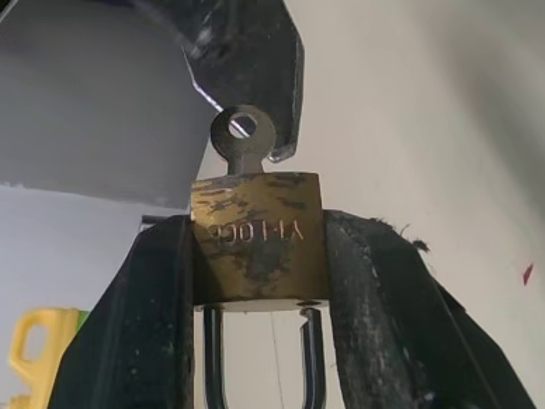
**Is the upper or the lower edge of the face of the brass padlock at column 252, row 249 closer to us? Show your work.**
Normal (right, down, forward): [-0.15, -0.31, -0.94]
Result: lower

